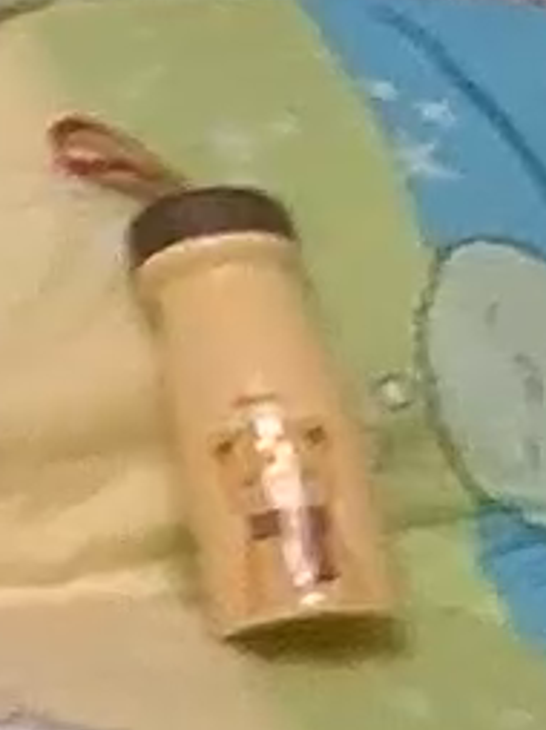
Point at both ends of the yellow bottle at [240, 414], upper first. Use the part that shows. [176, 184] and [287, 647]
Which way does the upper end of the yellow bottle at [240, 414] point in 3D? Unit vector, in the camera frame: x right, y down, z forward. x=-0.18, y=-0.91, z=0.37
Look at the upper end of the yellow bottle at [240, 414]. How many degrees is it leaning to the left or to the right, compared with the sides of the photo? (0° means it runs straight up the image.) To the left by 13 deg
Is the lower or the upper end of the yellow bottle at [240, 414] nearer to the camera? The lower end
